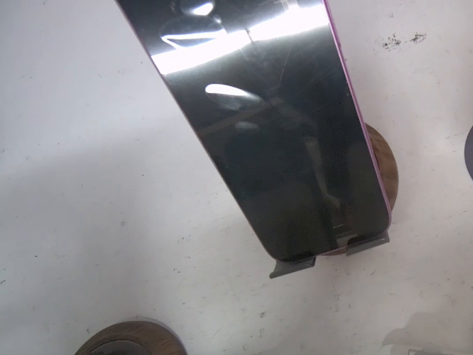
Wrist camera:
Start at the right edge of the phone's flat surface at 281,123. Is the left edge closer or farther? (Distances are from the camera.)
Farther
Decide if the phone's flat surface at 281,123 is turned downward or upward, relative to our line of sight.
Downward
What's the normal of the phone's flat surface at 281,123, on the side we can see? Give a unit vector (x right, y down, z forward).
x=-0.36, y=0.33, z=-0.87
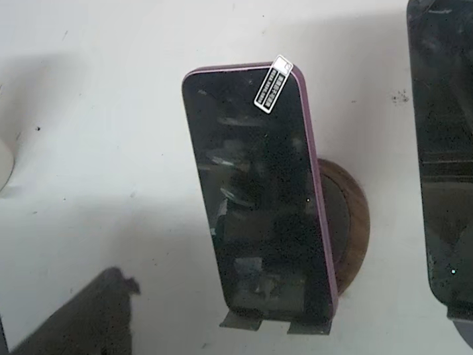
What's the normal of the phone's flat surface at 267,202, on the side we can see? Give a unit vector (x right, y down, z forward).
x=-0.45, y=0.46, z=-0.76
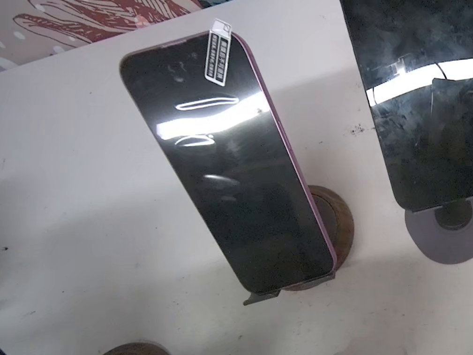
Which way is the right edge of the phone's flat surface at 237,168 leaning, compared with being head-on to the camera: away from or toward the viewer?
Toward the viewer
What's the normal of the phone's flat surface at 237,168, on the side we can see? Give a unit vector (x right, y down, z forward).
x=-0.41, y=0.20, z=-0.89
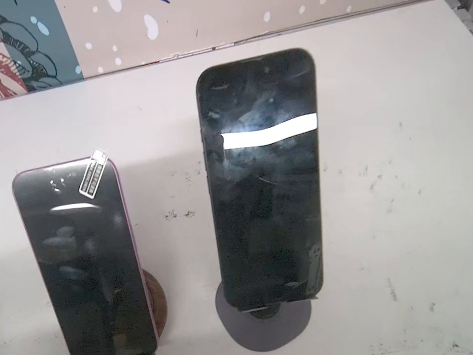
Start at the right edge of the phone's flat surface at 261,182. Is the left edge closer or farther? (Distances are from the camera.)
Closer
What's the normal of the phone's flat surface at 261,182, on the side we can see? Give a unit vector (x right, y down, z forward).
x=0.08, y=0.06, z=-1.00
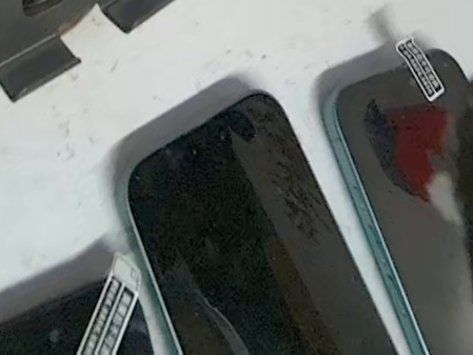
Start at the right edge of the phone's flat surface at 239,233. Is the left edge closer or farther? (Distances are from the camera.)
Closer
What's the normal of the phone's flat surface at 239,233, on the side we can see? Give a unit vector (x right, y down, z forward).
x=0.47, y=-0.10, z=-0.88
